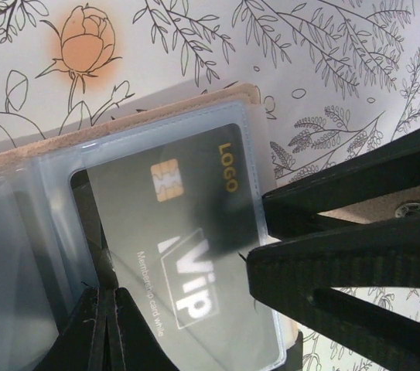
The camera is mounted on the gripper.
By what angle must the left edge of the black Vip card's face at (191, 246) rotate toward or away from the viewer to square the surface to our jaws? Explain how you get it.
Normal (right, down, forward): x=0.59, y=0.13, z=-0.79
Line between the fingertips: x=0.96, y=-0.02, z=0.29
Result: Turn it 20 deg away from the viewer
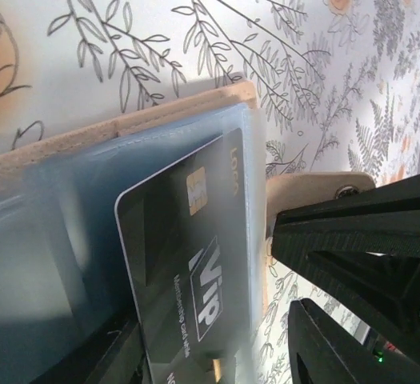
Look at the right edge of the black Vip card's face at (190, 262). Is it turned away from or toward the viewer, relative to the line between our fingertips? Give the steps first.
Normal (right, down, forward): x=0.84, y=0.19, z=-0.50
Line between the fingertips: x=1.00, y=-0.01, z=-0.04
Result: Away
